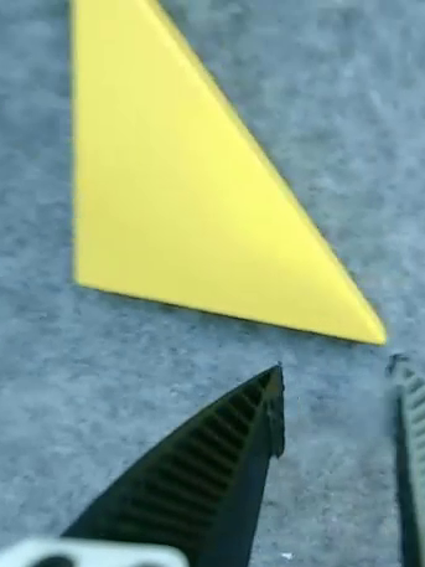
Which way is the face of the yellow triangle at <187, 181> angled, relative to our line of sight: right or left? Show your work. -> Normal (right, down, forward): x=-0.22, y=0.41, z=-0.88
Result: Left
